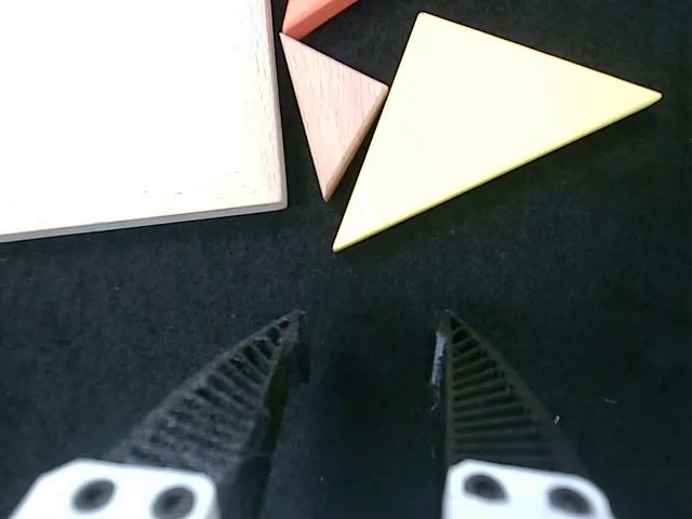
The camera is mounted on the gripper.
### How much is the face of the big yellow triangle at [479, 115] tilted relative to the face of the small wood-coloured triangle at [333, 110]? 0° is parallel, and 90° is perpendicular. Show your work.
Normal (right, down, forward): (-0.04, -0.12, -0.99)
Other normal: (-0.02, -0.05, -1.00)
Result: 4°.

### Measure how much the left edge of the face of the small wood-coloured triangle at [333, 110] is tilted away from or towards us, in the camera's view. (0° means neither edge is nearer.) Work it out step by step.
Normal (right, down, forward): (-0.02, -0.05, -1.00)
Result: 3° away.

